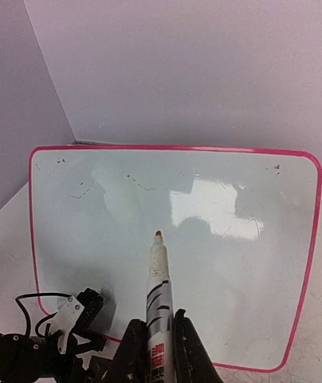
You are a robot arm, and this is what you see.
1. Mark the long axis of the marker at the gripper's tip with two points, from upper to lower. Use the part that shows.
(160,230) and (161,382)
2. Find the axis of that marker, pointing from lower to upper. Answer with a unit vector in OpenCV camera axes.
(-0.01, -0.46, 0.89)
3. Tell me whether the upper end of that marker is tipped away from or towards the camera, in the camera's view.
Away from the camera
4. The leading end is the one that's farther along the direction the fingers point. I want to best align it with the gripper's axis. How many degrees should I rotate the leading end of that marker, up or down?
Turn it down by 1°
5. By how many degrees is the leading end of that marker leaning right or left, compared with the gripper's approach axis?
0°
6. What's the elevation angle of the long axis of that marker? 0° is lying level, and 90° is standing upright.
14°
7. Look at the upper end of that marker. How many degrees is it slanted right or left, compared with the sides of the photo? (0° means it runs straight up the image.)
0°
